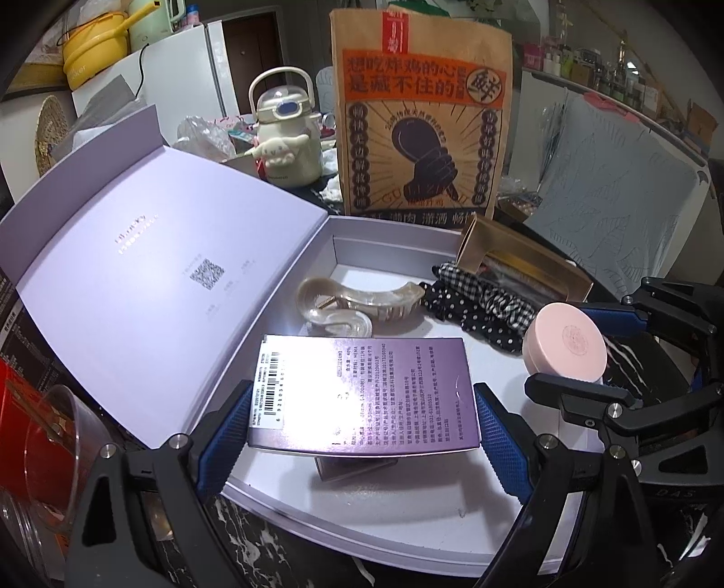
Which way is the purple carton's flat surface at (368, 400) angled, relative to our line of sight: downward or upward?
Up
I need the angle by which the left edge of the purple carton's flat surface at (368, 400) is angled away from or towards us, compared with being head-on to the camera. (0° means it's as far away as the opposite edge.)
Towards by 2 degrees
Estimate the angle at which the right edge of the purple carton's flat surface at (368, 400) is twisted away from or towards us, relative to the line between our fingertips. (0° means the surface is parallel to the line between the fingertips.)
0 degrees
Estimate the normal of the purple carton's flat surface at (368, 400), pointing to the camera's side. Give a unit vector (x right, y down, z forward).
[0.02, -0.61, -0.79]
